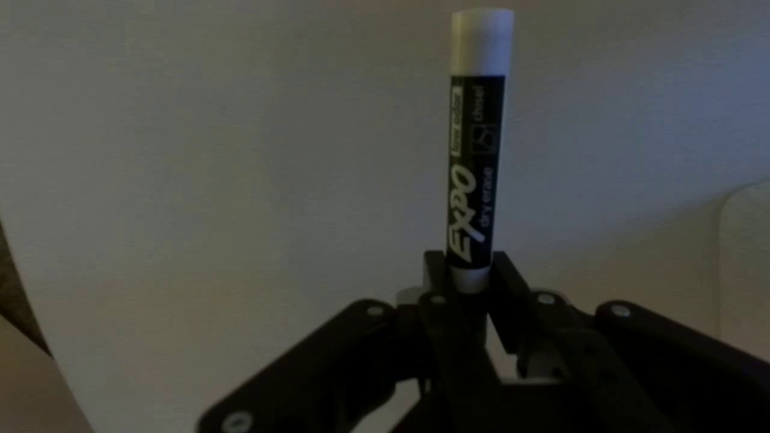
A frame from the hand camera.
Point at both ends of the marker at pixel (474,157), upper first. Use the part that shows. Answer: (483,9) and (466,293)
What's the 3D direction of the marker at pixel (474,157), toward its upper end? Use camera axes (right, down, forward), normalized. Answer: [-0.02, -0.92, -0.38]
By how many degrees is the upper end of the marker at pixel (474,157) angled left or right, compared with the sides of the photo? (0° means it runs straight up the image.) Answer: right by 3°
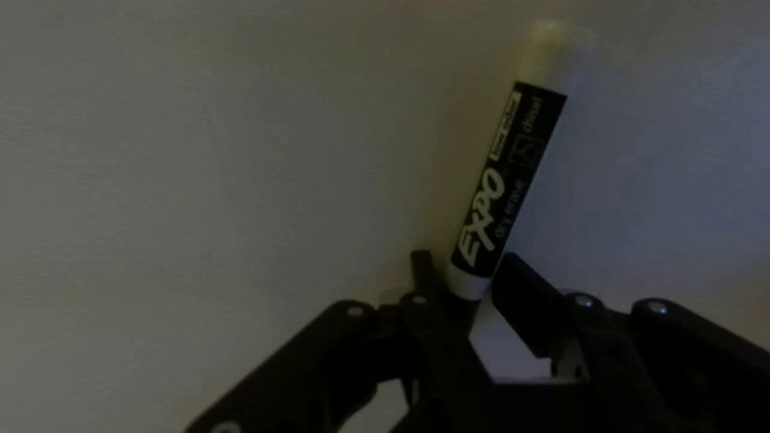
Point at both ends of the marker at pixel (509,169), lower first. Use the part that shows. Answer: (459,296) and (567,24)
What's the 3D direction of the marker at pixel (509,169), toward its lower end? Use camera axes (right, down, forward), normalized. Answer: [-0.28, 0.91, 0.31]
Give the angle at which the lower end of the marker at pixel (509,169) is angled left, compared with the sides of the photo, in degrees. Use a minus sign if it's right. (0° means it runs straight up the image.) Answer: 22
